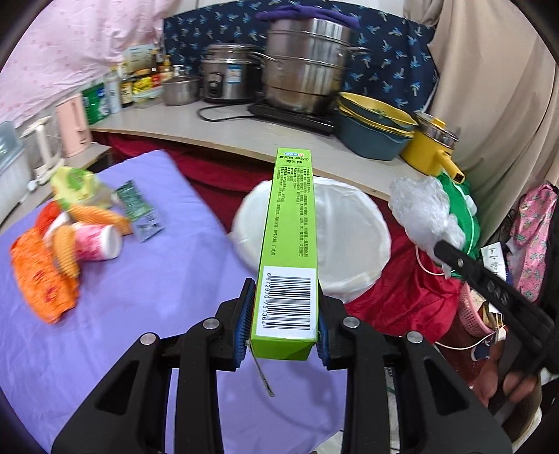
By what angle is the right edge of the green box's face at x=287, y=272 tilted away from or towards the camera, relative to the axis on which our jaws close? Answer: 1° towards
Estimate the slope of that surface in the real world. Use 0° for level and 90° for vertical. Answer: 10°
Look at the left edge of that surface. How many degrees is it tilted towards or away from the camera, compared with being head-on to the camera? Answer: 2° towards
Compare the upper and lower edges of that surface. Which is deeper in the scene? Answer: upper
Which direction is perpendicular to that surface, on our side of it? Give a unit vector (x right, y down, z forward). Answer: (0.00, -0.65, -0.76)
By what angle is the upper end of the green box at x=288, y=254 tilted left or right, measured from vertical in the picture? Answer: 4° right
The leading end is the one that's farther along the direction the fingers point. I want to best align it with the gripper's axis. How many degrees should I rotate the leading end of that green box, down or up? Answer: turn it 34° down
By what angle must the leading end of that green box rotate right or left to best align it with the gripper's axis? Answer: turn it 6° left
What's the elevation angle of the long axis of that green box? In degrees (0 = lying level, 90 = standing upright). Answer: 5°
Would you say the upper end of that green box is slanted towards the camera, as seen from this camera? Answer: no
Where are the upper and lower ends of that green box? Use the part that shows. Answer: x=294, y=148 and x=281, y=359
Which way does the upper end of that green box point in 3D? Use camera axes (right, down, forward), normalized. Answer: (0.08, -0.75, 0.65)
